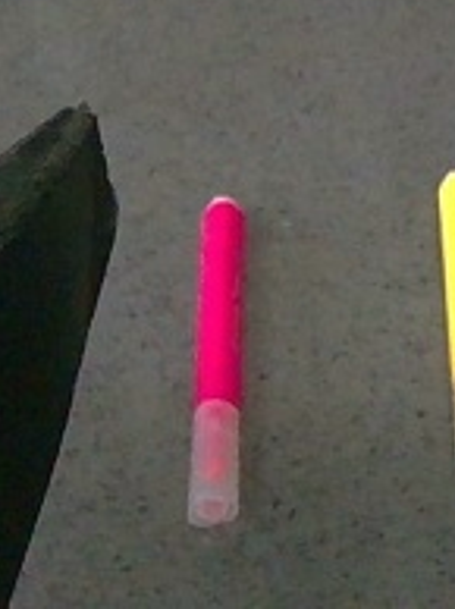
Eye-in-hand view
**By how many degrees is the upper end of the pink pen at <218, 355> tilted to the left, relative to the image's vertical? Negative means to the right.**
-1

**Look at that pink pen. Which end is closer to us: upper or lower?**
lower

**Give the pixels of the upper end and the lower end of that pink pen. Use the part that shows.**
<222, 199> and <214, 525>

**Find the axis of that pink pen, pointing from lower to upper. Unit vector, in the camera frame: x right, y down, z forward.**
x=-0.01, y=-0.76, z=0.65

